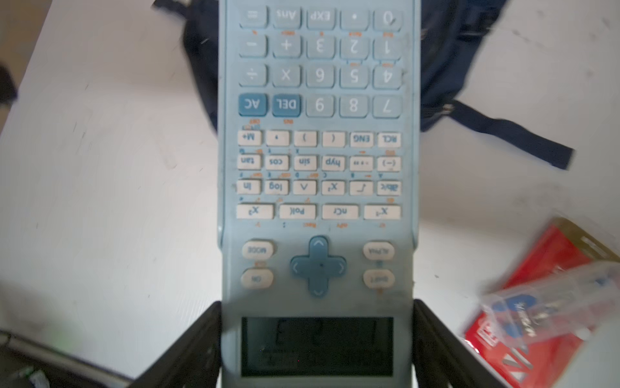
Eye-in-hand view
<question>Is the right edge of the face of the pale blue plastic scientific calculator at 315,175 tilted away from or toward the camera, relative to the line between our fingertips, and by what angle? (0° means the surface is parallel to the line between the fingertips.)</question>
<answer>0 degrees</answer>
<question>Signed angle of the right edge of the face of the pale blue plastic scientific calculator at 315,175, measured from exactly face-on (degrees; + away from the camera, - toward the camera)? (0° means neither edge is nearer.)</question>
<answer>1</answer>
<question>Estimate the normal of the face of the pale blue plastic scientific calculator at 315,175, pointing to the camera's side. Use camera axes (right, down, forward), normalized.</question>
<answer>[-0.01, -0.03, -1.00]</answer>
